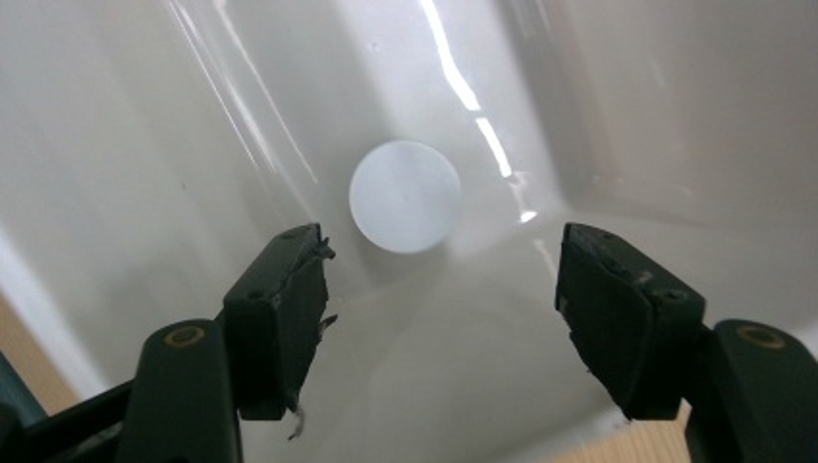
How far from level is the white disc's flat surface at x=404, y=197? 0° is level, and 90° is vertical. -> 5°.
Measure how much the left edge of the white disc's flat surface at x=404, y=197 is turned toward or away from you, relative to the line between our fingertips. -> Toward me by 2°.
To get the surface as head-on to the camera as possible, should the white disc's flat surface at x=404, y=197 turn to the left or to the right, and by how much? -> Turn it to the left by 2°.
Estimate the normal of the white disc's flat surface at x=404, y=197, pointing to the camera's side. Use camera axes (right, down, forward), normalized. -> (0.05, 0.15, -0.99)
